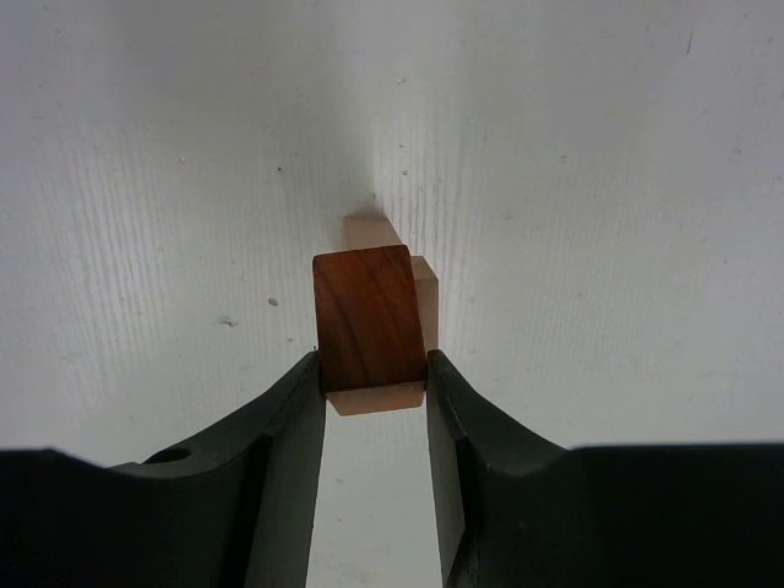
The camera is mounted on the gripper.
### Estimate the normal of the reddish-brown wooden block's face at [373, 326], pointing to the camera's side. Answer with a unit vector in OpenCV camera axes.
[0.02, -0.30, -0.96]

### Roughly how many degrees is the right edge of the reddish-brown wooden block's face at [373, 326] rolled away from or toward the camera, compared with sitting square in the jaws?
Away from the camera by 2°.

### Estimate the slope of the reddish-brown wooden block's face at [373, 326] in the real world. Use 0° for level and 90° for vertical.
39°.

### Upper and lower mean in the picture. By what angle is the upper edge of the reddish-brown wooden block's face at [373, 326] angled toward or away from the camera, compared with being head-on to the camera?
Away from the camera by 13°.

